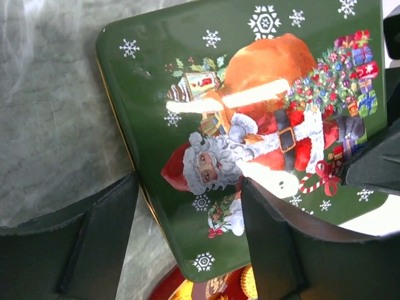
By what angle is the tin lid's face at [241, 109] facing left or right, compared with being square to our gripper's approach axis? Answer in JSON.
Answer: {"direction": "right", "degrees": 18}
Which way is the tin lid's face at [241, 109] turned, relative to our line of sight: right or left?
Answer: Right.
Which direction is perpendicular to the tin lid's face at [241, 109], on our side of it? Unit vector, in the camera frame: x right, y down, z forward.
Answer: x=0.24, y=0.21, z=-0.95
